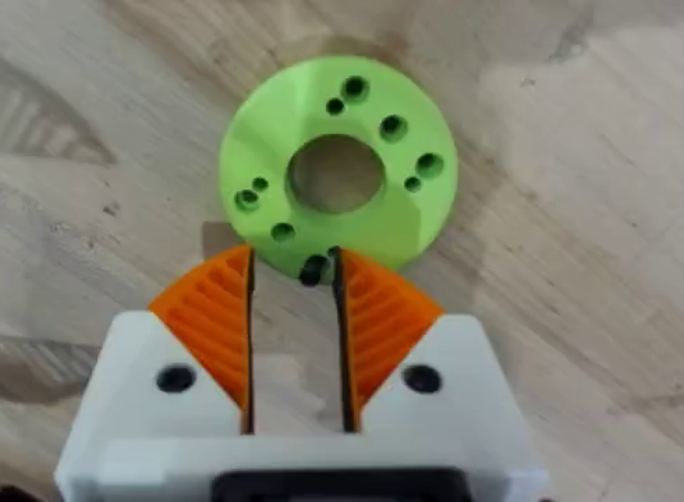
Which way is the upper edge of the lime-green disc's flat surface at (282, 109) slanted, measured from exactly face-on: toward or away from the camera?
Toward the camera
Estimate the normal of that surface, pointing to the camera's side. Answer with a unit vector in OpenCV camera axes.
[0.02, 0.44, -0.90]
